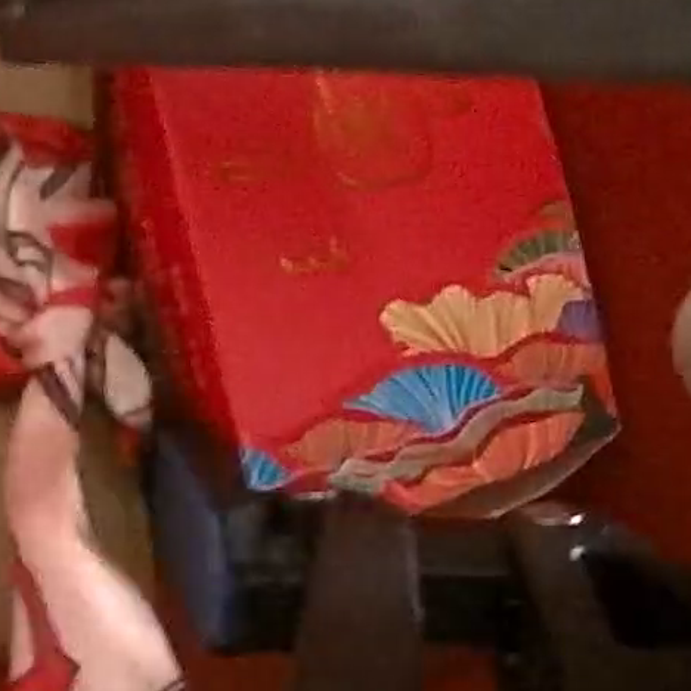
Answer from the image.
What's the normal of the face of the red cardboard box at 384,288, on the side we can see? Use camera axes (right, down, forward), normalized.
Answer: [0.54, -0.17, -0.82]
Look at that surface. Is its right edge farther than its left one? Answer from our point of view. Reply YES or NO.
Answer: YES
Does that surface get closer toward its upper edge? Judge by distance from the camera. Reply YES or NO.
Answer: NO
